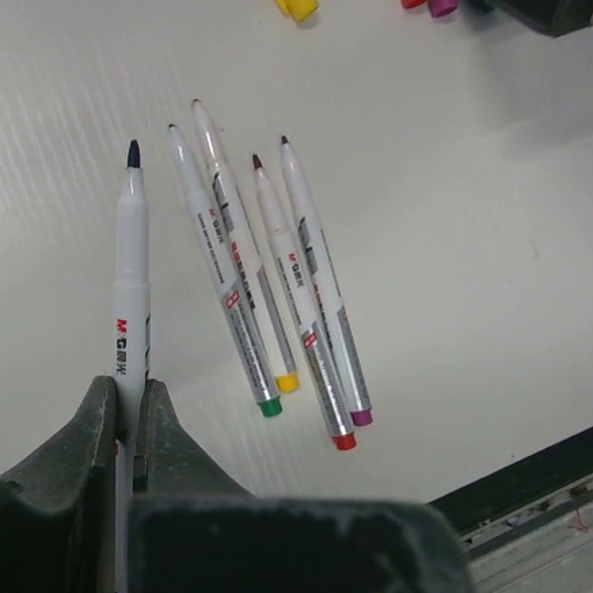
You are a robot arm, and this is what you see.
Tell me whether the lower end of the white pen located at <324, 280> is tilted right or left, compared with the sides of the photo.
right

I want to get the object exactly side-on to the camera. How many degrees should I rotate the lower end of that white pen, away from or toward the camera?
turn it 2 degrees toward the camera

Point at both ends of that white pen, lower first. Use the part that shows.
<366, 425> and <282, 136>

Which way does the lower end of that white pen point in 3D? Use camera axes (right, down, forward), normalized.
[0.28, 0.96, 0.05]

